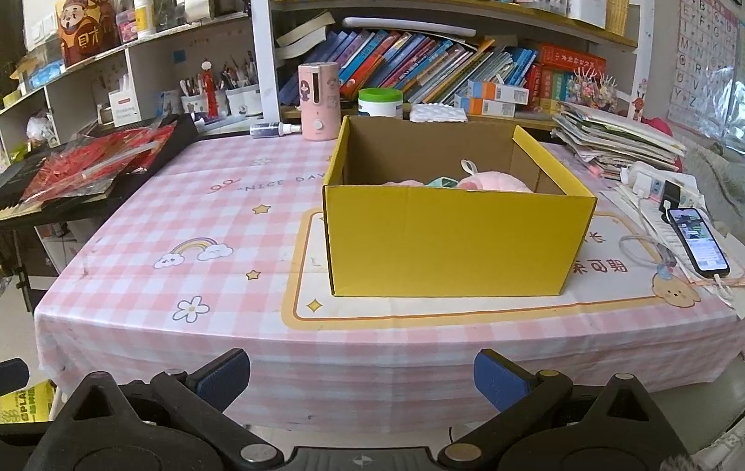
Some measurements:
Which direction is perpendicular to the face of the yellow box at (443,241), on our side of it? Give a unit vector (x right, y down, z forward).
[-0.01, 0.58, -0.81]
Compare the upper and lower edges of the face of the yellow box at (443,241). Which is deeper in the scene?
the lower edge
